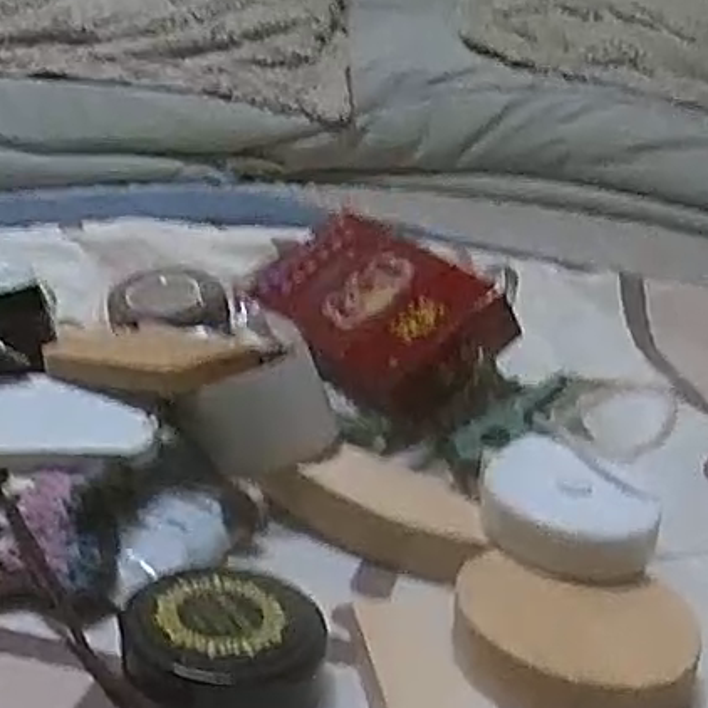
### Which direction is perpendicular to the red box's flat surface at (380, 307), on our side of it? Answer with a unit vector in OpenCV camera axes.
(-0.42, -0.63, -0.65)

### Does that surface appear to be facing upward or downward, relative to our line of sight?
Up.

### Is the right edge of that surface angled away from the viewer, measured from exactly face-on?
No.

